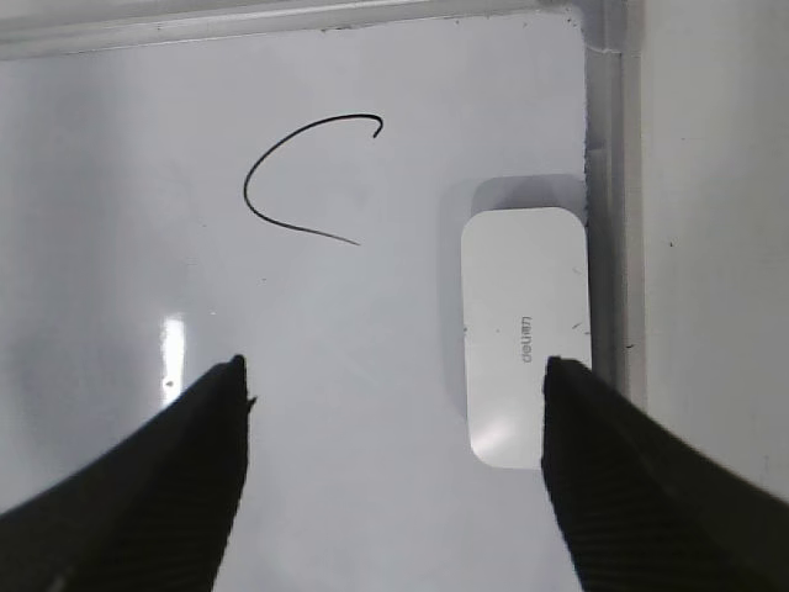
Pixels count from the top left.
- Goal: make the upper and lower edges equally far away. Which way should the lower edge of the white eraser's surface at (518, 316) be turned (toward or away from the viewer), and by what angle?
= turn it 5 degrees toward the viewer
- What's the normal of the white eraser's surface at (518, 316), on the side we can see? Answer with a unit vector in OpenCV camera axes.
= (-0.25, 0.05, -0.97)
